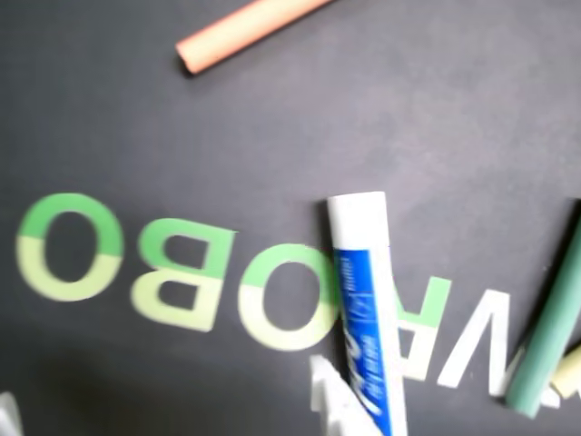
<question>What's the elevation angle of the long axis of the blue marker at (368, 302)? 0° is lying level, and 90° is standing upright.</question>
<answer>1°</answer>
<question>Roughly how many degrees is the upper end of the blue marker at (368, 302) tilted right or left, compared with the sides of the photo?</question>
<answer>6° left</answer>
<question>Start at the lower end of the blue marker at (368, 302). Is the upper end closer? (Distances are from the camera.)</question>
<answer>Yes</answer>
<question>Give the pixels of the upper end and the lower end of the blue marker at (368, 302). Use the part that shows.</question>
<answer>(355, 193) and (383, 435)</answer>
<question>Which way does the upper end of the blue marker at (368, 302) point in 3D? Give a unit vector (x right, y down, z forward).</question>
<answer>(-0.13, -0.99, -0.08)</answer>
